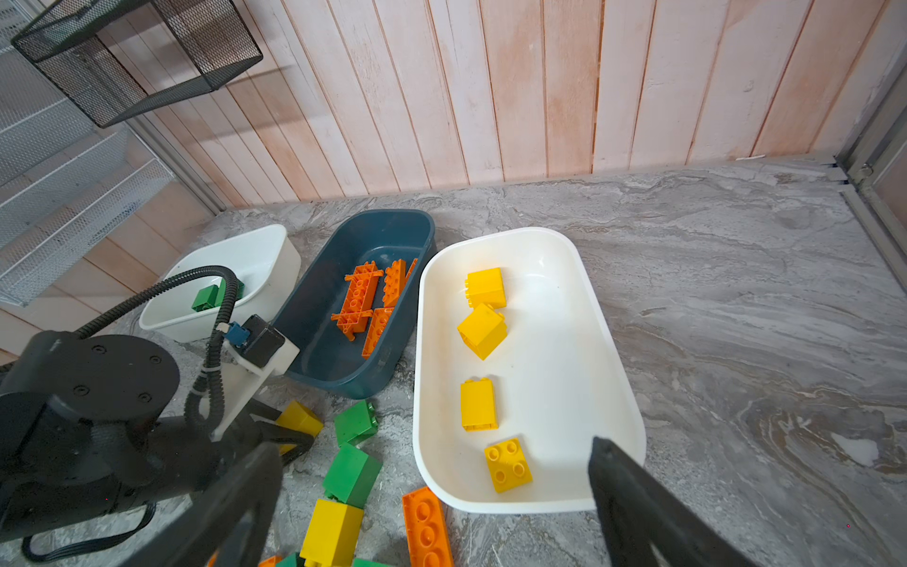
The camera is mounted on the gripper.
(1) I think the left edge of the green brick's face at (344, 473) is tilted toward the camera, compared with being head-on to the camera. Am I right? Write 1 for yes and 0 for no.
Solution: 0
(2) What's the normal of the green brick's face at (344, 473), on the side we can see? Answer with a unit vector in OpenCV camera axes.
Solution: (-0.26, -0.62, -0.74)
